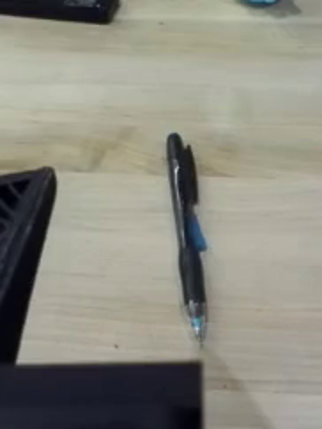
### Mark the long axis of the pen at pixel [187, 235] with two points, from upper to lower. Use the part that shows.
[177, 133] and [199, 343]

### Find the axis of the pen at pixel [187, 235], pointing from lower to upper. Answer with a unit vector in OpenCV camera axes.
[-0.05, -0.75, 0.66]

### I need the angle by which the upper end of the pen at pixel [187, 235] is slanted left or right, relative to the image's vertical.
Left by 6 deg.

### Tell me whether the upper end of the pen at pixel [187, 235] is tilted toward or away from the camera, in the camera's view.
Away from the camera.

